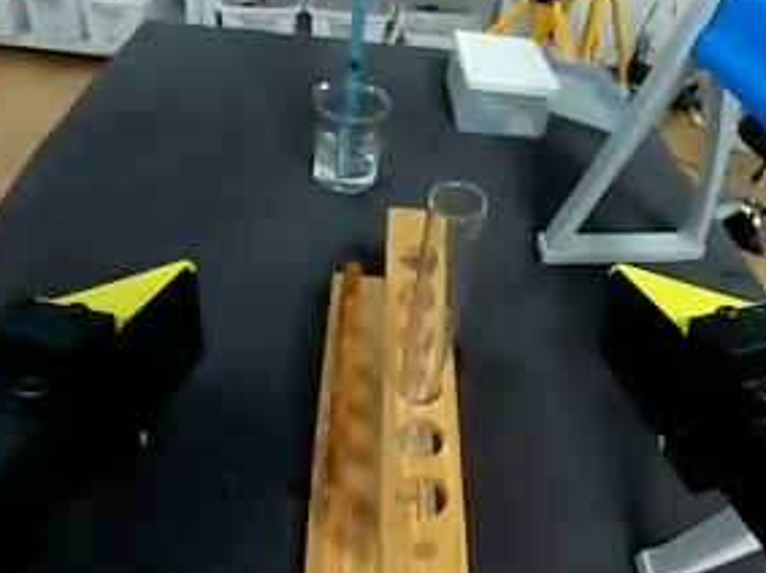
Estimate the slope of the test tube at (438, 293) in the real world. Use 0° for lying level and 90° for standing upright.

88 degrees

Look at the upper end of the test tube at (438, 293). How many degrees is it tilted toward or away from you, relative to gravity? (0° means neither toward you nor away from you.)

0 degrees

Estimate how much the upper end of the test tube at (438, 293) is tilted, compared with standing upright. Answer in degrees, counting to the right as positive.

-2

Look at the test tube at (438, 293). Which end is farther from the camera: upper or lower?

lower

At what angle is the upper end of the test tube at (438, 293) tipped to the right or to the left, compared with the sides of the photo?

right by 12 degrees

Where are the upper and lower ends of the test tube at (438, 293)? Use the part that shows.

(461, 182) and (413, 404)

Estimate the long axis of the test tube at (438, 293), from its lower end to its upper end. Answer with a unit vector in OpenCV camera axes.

[0.07, -0.65, -0.75]

